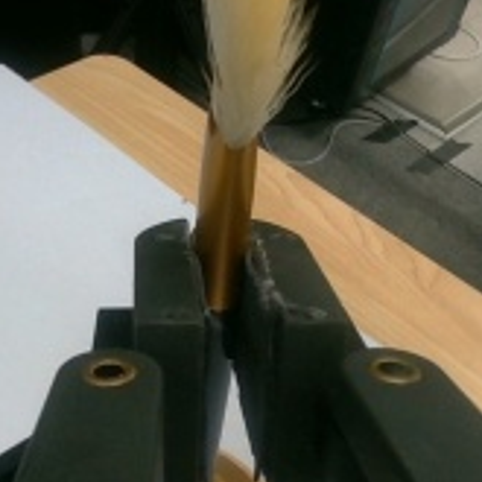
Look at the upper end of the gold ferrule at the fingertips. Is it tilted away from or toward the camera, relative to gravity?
away

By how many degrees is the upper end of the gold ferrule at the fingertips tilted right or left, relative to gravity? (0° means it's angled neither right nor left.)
left by 6 deg

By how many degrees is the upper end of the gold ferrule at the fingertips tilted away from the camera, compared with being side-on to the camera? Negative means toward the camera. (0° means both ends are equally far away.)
-22

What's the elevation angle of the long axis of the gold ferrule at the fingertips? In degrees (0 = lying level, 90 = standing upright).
68 deg

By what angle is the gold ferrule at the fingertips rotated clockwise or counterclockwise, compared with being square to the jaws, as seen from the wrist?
clockwise by 2 deg

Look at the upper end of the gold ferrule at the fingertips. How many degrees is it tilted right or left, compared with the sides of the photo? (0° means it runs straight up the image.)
right by 5 deg

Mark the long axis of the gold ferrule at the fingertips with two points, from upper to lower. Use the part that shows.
[233, 119] and [216, 311]

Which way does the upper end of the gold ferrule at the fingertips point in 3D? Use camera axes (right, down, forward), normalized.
x=0.09, y=-0.91, z=-0.40

